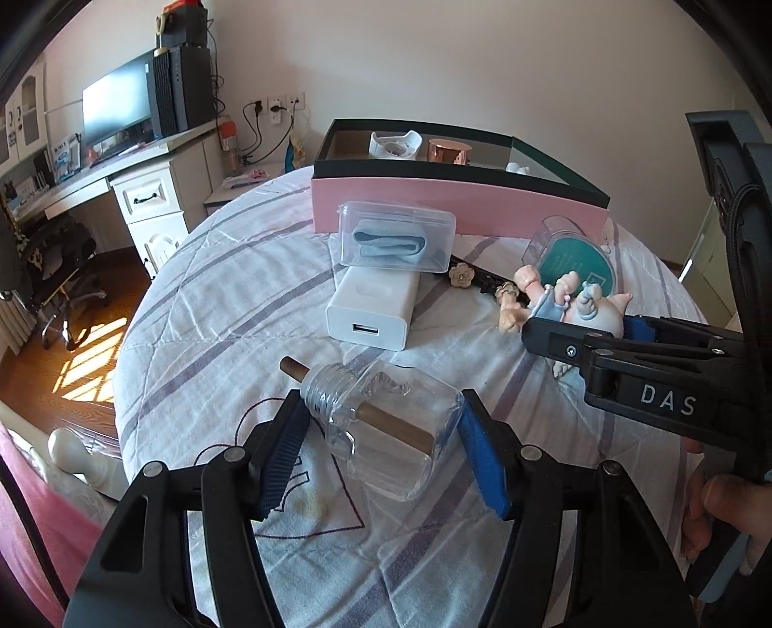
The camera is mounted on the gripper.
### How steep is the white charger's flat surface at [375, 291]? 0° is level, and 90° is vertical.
1 degree

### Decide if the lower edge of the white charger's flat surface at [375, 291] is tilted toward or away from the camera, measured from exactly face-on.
toward

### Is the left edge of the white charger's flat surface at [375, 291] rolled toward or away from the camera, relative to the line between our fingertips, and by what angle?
toward by 1 degree

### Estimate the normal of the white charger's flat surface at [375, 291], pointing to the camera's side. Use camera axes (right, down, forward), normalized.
x=0.05, y=-0.71, z=-0.70

